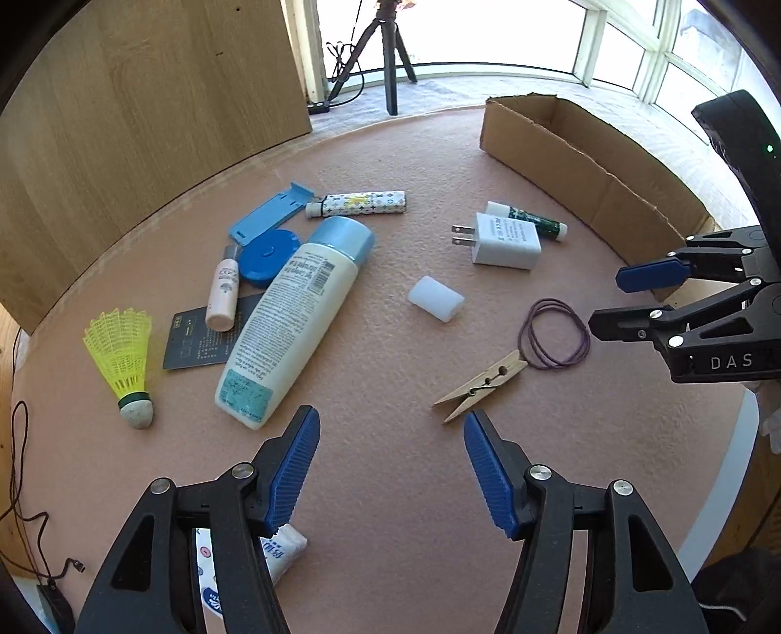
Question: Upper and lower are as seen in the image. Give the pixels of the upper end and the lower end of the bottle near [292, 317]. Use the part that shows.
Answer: [358, 220] and [234, 419]

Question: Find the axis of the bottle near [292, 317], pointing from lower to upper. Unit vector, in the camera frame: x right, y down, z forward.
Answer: [0.43, -0.82, 0.38]

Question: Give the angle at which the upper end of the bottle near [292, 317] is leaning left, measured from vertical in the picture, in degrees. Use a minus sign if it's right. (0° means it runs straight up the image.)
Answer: -32

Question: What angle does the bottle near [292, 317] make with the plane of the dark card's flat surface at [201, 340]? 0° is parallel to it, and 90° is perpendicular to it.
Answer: 6°

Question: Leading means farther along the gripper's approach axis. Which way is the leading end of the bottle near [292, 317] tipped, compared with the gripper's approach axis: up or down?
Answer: up

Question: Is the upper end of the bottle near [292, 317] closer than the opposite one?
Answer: no

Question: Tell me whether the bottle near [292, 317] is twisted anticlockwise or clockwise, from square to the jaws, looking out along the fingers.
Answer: clockwise

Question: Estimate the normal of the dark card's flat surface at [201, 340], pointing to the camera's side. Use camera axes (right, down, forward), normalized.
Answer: [-0.01, -0.53, -0.85]

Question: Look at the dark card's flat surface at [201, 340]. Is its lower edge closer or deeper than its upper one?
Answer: closer

